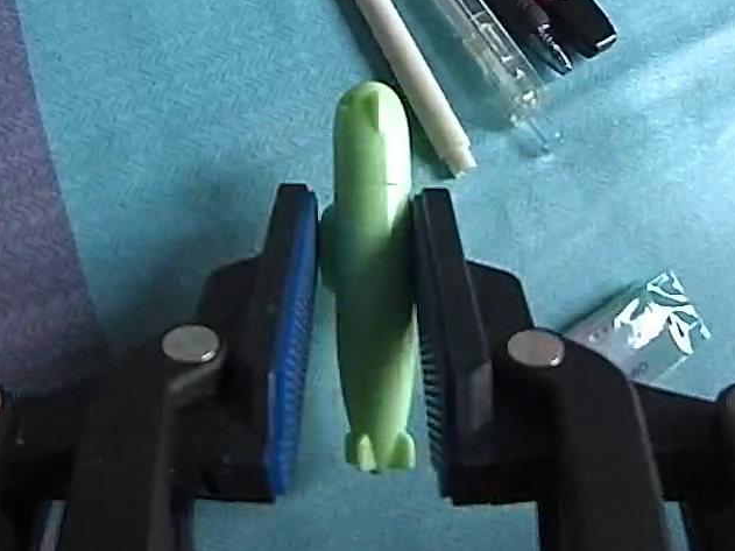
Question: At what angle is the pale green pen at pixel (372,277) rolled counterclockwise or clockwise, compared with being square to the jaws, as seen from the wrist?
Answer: Counterclockwise by 3 deg.

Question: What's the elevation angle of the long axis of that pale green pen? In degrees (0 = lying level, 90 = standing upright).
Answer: 14 deg.

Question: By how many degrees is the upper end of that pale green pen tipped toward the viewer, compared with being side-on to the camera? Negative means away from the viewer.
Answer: 0

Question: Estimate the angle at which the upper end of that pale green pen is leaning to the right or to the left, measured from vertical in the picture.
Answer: To the left by 3 deg.

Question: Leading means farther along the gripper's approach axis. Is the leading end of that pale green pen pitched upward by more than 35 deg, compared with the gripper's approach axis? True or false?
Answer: True.

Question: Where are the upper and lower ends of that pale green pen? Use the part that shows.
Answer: (363,82) and (381,471)

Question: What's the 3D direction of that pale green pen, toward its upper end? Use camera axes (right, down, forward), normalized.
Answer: [-0.04, -1.00, 0.00]

